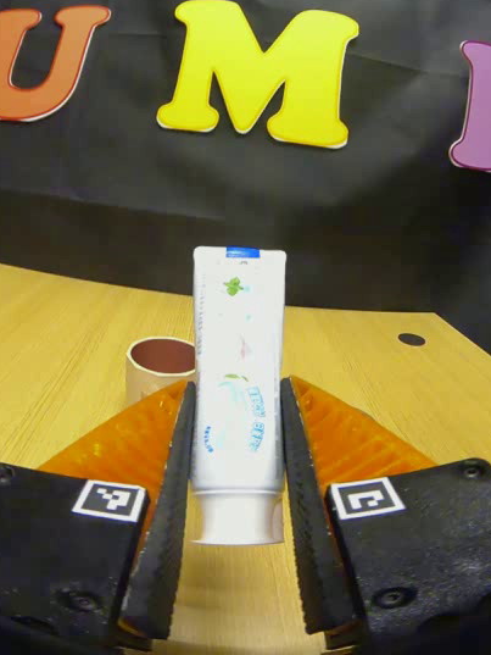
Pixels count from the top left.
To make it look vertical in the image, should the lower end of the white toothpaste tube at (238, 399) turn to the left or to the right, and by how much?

turn it 1 degree right

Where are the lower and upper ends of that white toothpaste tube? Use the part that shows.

(235, 546) and (241, 247)

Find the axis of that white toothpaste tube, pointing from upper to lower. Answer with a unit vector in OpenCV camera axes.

[-0.01, 0.97, -0.24]

